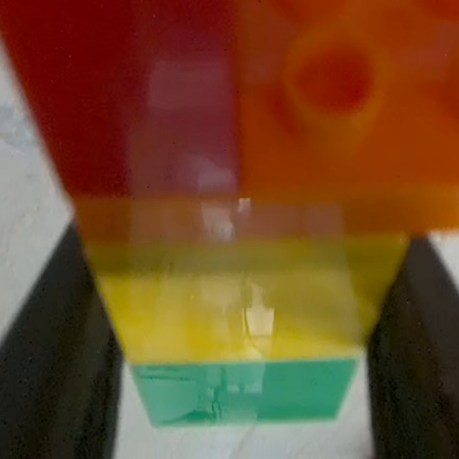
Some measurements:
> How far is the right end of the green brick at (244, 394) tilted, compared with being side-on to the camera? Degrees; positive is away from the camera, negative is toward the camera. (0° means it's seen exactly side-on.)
-3
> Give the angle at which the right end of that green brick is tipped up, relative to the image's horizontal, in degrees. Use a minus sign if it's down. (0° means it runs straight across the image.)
2
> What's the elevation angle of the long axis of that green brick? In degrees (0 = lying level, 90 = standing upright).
3 degrees
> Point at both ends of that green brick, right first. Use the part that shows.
(358, 389) and (130, 398)
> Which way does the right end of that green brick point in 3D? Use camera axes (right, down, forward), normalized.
(1.00, -0.03, -0.07)
